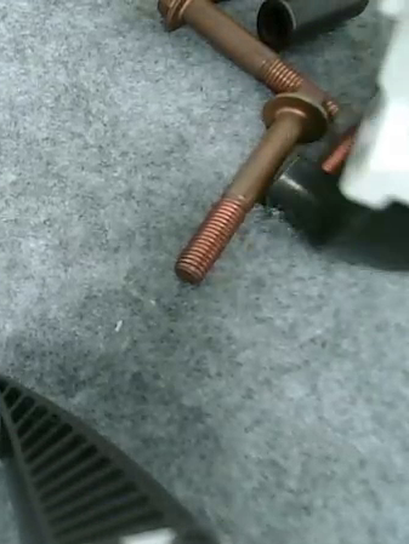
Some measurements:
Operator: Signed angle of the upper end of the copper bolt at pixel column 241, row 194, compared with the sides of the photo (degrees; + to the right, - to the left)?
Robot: 34
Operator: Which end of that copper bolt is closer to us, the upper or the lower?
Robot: lower
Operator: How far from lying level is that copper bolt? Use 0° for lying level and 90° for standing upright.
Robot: 0°
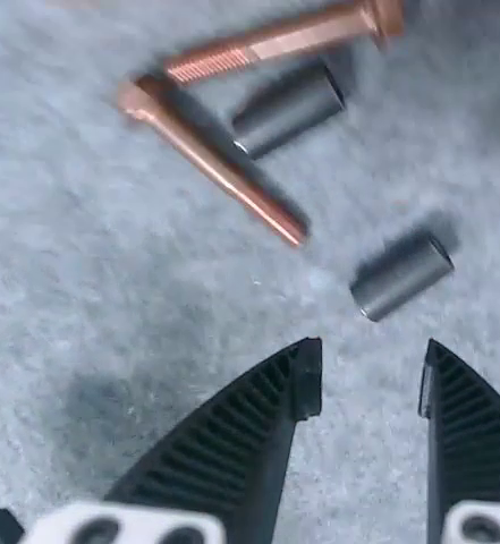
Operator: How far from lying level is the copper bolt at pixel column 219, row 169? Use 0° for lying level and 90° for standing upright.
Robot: 5°
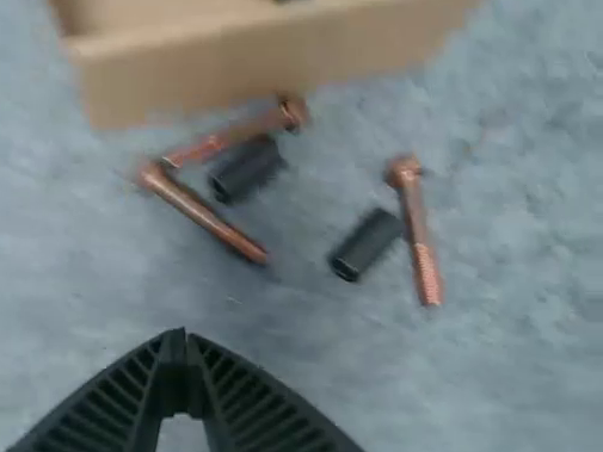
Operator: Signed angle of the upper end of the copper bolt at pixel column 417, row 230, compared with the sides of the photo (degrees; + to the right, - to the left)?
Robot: -12
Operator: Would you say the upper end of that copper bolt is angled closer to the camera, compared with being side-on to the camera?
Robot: no
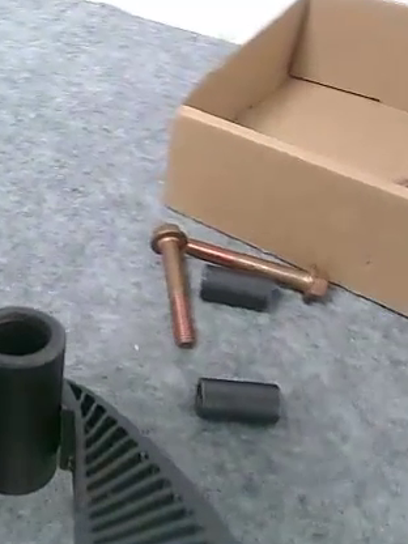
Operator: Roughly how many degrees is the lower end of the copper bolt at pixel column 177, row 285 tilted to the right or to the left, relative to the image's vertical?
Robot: 10° right
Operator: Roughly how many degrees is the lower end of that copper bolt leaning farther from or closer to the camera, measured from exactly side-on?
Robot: 35° closer
